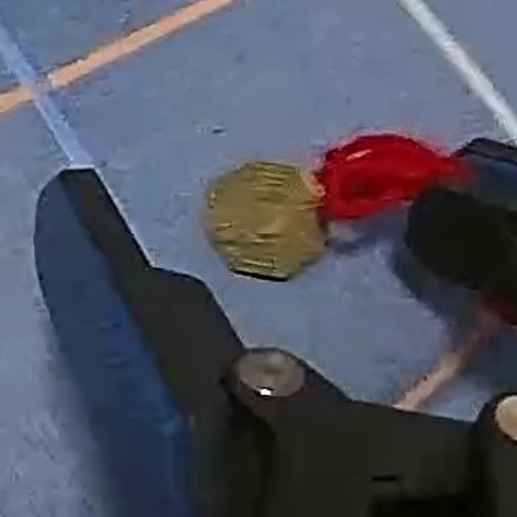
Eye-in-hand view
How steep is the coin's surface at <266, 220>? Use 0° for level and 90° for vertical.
6°
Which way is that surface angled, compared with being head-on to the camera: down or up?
up
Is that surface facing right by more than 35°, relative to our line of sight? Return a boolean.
false
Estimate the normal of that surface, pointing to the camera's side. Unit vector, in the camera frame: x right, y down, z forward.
[0.31, -0.41, -0.86]
